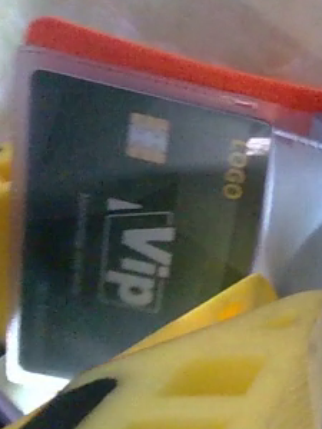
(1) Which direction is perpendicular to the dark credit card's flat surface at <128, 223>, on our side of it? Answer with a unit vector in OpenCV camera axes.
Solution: x=-0.44, y=0.41, z=-0.79
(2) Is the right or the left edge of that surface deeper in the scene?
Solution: the left edge
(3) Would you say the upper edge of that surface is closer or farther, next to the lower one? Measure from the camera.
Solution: closer
